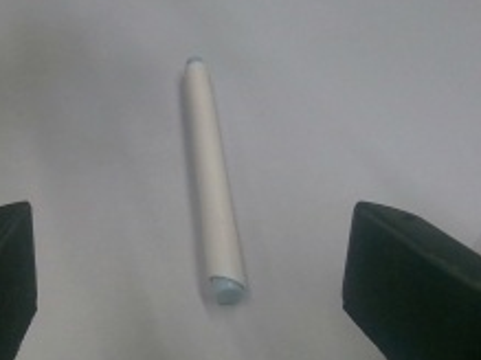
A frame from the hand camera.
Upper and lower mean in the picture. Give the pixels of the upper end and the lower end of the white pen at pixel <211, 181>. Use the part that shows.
<193, 57> and <229, 304>
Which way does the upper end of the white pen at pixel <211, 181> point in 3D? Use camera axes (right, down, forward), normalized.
(-0.14, -0.70, 0.69)
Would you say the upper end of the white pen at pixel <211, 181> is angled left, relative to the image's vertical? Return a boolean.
true
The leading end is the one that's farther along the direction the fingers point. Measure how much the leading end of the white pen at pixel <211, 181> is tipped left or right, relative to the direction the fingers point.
0 degrees
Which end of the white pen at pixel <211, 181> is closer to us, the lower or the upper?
lower
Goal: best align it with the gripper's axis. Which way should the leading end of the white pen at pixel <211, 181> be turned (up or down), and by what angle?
turn it down by 29 degrees
